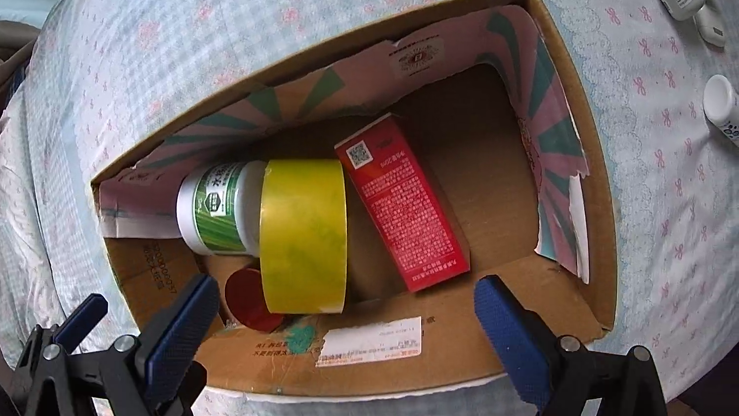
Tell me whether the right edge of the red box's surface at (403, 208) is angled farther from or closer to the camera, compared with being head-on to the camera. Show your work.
Normal (right, down, forward): x=-0.29, y=0.22, z=-0.93
Result: closer to the camera
